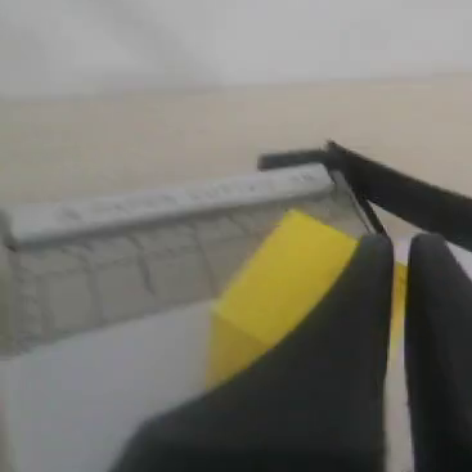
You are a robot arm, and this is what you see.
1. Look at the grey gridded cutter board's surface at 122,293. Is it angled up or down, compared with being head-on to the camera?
Up
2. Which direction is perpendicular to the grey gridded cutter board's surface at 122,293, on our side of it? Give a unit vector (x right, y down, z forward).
[0.02, -0.63, -0.78]
